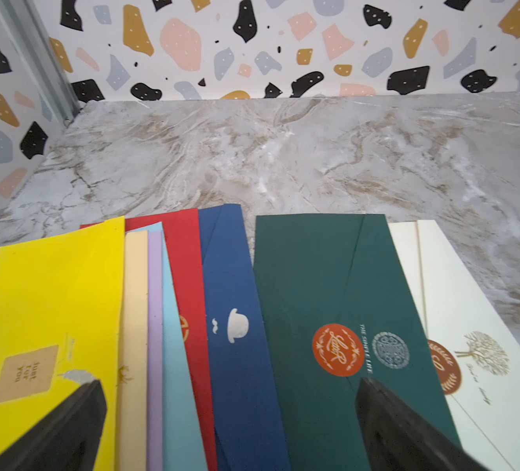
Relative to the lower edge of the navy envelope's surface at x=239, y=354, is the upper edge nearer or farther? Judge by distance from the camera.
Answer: farther
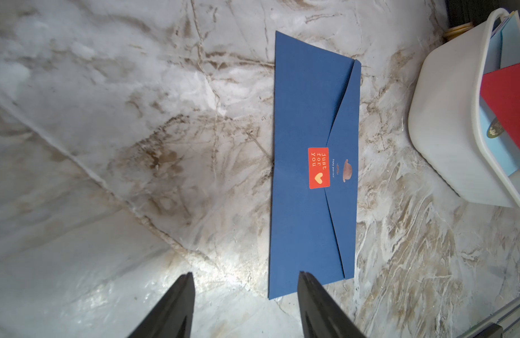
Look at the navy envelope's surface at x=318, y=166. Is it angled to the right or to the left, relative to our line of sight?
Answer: right
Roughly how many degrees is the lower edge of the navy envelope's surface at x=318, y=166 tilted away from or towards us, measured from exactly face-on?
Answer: towards by 2 degrees
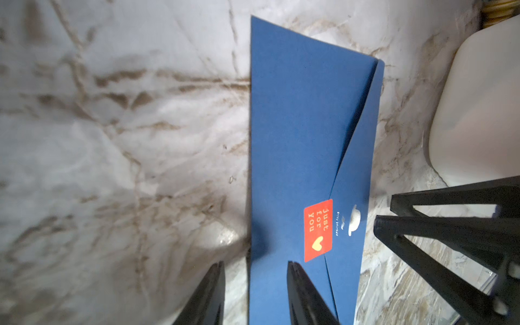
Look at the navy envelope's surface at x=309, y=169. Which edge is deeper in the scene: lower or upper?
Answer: lower
